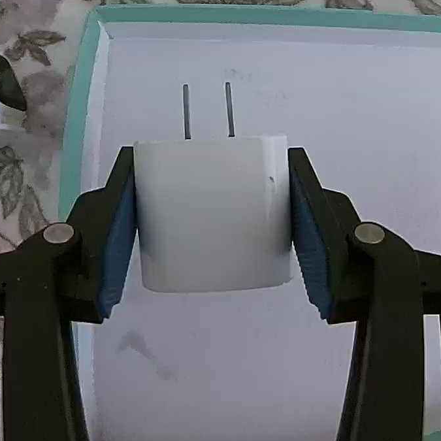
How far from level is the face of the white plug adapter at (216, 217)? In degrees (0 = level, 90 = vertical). 16 deg
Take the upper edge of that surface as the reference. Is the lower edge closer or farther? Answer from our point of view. Farther
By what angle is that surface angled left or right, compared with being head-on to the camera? 2 deg left
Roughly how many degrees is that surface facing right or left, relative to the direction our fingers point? 4 deg left
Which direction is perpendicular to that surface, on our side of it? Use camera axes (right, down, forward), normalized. x=-0.02, y=0.30, z=-0.95
